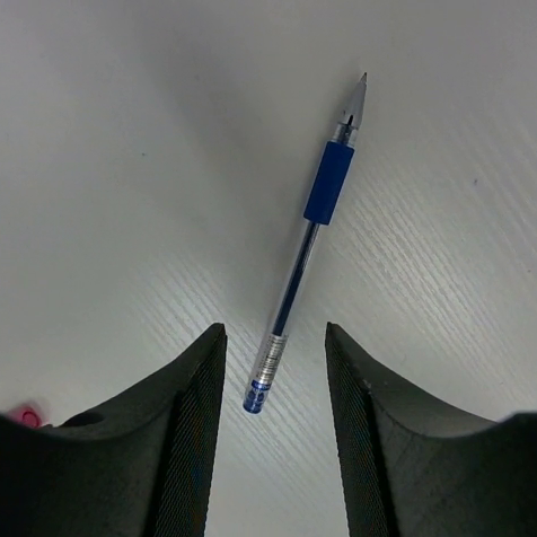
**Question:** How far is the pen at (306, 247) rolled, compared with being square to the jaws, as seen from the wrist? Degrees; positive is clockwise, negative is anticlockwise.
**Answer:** 20

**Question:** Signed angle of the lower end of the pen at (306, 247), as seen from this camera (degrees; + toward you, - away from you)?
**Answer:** -15

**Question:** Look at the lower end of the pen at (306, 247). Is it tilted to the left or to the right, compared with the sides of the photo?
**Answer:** left

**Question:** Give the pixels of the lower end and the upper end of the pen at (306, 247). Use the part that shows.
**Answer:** (250, 412) and (365, 73)

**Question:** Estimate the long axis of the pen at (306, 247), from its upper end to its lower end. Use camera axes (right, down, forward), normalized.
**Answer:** x=-0.29, y=0.91, z=0.29

